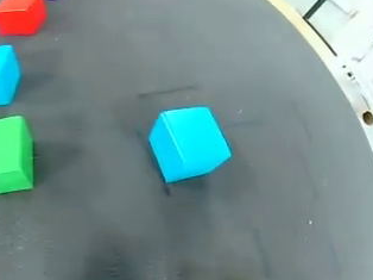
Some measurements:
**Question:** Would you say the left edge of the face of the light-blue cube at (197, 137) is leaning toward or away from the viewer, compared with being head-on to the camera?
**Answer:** toward

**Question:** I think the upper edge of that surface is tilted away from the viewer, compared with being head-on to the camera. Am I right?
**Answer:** yes

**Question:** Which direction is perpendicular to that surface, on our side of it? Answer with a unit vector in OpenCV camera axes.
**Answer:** x=0.35, y=-0.44, z=-0.83

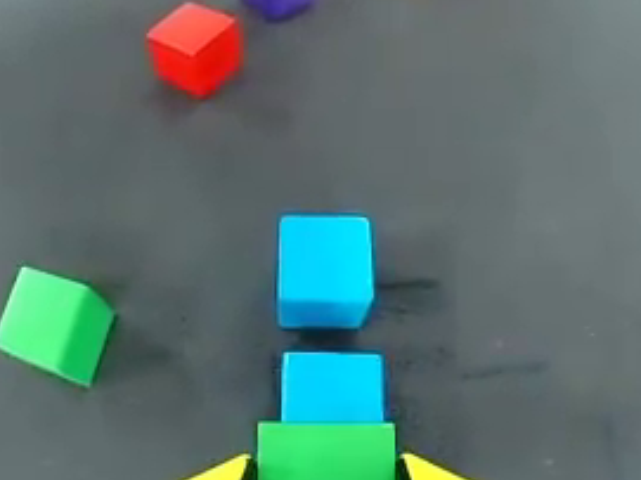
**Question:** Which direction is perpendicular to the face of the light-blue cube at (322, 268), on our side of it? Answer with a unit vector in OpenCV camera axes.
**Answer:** x=0.04, y=-0.43, z=-0.90

